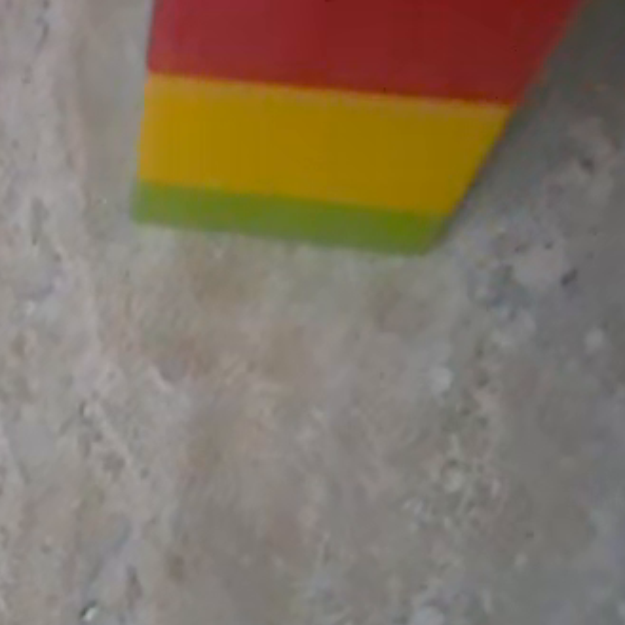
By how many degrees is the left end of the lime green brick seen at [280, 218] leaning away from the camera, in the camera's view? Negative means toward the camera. 0
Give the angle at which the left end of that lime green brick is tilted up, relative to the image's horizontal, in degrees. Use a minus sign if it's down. 7
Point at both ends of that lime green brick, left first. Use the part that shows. [131, 201] and [438, 236]
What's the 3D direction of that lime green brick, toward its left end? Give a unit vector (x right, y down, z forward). x=-0.97, y=-0.23, z=-0.04
